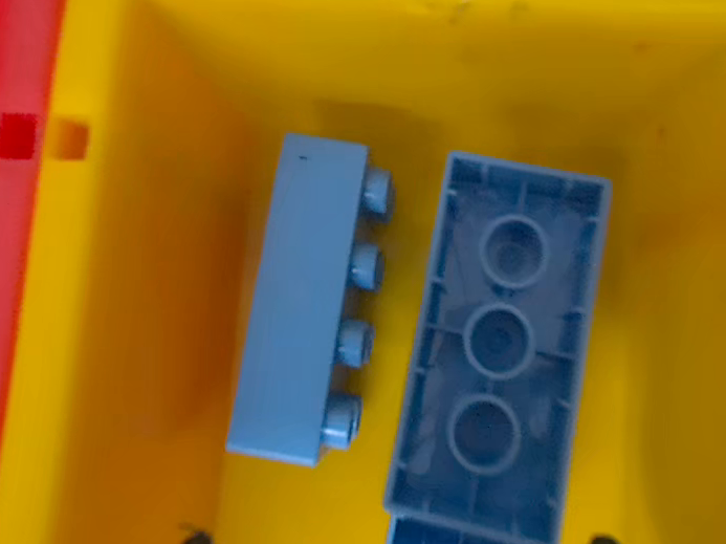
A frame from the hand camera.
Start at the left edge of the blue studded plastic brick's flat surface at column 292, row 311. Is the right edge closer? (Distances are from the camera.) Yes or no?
yes
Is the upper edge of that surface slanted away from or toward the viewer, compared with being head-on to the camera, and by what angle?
1° away
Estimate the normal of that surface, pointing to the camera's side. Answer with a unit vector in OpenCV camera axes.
x=-0.08, y=-0.06, z=-1.00
